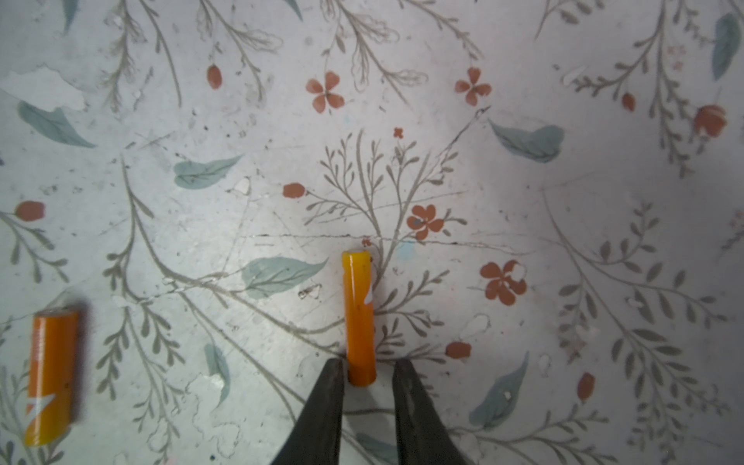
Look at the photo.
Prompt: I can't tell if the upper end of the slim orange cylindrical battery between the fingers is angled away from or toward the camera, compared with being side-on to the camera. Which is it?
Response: toward

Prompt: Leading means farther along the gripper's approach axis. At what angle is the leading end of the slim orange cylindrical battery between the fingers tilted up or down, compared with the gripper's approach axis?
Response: up by 67°

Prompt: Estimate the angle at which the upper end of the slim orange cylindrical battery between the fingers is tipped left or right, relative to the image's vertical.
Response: left by 2°

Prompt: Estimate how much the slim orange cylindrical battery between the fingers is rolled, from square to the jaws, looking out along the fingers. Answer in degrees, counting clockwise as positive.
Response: -2

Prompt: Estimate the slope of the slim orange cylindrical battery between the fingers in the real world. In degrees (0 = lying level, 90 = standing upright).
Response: 4°

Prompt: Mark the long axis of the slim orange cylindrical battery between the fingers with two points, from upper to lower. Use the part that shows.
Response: (x=357, y=251) and (x=362, y=386)

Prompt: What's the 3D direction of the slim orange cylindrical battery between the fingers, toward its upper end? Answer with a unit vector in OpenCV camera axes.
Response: [-0.04, -0.99, -0.10]

